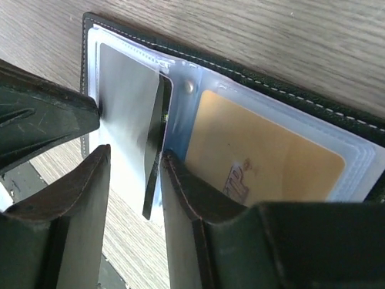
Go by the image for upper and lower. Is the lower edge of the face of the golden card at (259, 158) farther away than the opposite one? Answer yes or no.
yes
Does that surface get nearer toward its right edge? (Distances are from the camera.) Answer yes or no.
yes
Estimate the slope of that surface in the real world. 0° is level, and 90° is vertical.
3°
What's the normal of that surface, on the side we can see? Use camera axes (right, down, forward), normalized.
[-0.60, 0.28, -0.75]
